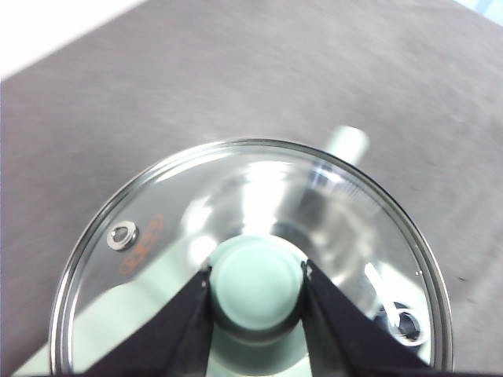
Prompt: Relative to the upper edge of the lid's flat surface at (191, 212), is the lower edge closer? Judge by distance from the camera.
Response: Yes

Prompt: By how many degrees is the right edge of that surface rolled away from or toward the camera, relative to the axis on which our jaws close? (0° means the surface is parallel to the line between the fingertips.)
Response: Away by 1 degree

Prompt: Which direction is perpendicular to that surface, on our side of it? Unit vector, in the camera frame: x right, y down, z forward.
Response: (-0.01, -0.42, -0.91)

